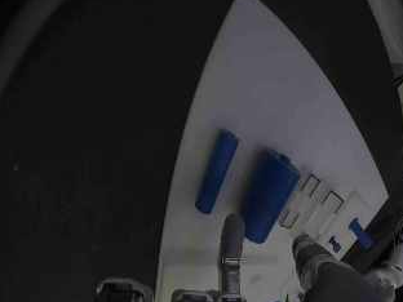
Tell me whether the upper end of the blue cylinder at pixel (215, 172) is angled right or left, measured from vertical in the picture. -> right
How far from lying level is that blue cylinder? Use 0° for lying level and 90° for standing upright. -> 1°
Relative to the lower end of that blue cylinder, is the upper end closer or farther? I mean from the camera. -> closer
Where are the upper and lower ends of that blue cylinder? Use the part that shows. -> (231, 132) and (201, 212)
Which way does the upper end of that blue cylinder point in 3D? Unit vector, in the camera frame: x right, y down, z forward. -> (0.35, -0.89, -0.28)
